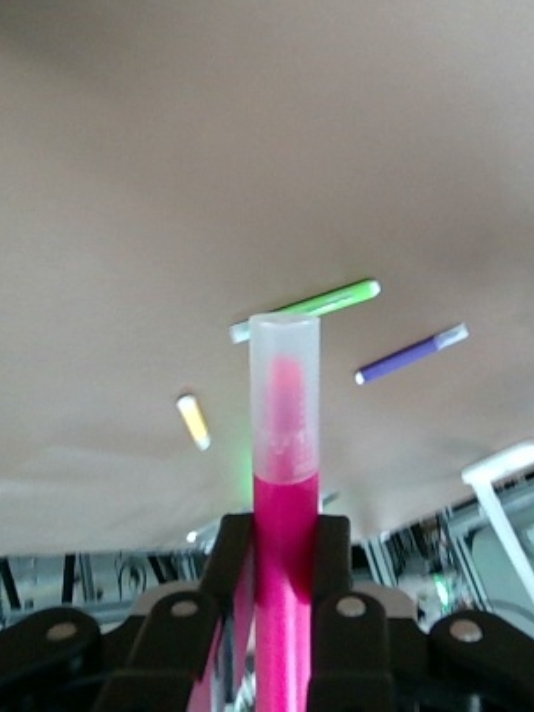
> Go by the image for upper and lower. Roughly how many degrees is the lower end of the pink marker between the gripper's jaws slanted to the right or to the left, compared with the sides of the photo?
1 degree left
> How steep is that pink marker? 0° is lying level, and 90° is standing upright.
57 degrees
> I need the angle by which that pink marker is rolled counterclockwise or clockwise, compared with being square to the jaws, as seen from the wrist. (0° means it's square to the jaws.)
2 degrees CW
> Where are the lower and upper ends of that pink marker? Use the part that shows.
(282, 711) and (286, 314)
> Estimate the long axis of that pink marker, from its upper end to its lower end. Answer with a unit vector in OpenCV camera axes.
(-0.01, 1.00, 0.06)
